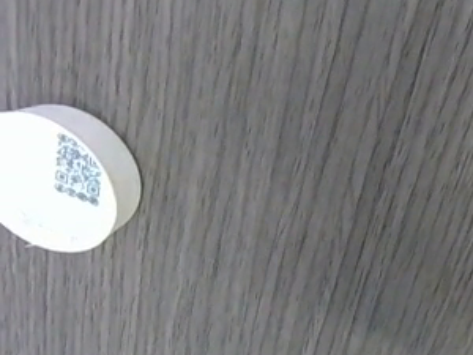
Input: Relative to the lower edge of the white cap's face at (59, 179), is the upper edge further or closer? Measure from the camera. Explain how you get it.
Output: Normal (right, down, forward): (-0.47, 0.31, -0.83)
Result: Closer.
